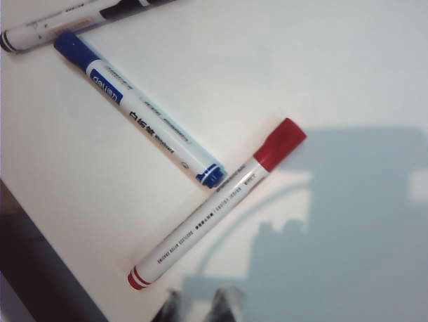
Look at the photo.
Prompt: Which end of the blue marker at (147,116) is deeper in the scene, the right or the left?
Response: Left.

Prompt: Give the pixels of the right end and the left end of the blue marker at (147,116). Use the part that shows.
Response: (220,181) and (58,37)

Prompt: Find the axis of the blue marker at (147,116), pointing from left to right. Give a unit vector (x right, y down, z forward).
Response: x=0.74, y=0.65, z=-0.19

